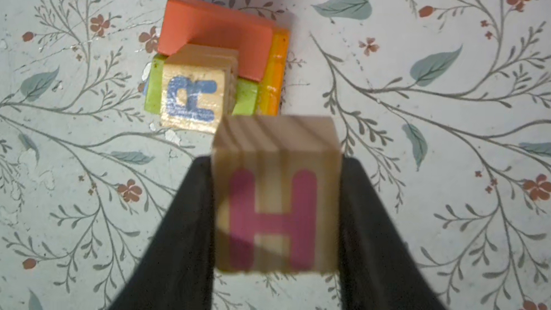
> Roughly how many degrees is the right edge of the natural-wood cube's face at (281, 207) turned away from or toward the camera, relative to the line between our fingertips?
1 degree toward
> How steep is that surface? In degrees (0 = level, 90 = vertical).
6 degrees
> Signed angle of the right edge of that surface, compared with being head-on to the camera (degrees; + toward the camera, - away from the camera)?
0
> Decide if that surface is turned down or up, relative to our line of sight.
Down
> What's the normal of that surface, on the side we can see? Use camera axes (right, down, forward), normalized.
x=-0.02, y=0.55, z=-0.83
